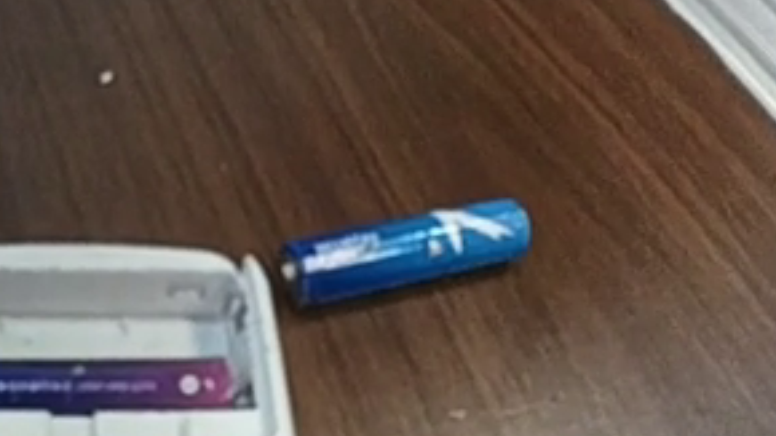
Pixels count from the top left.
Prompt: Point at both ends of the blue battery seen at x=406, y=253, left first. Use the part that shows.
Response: x=282, y=279 and x=530, y=225

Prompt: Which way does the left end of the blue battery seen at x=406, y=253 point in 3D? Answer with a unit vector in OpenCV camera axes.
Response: (-0.88, 0.18, -0.45)

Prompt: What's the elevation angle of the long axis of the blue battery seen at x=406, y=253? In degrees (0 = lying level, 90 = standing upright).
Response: 1 deg

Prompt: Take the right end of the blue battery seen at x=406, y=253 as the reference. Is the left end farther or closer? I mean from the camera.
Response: closer

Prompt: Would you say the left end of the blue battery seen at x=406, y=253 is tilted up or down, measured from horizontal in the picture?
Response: down

